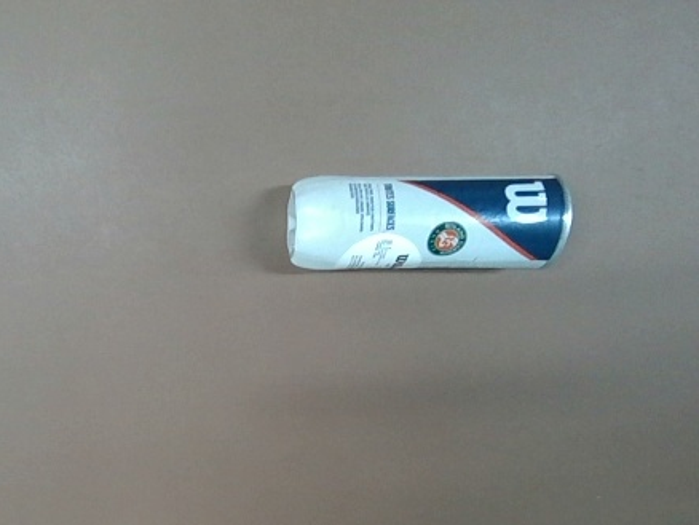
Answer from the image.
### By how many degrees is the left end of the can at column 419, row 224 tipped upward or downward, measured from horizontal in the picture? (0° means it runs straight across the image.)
0°

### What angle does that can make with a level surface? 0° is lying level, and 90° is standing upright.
1°

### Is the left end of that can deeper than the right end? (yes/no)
No

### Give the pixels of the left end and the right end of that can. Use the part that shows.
column 287, row 223 and column 569, row 225

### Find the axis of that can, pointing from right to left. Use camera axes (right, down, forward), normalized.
x=-0.98, y=-0.03, z=-0.21

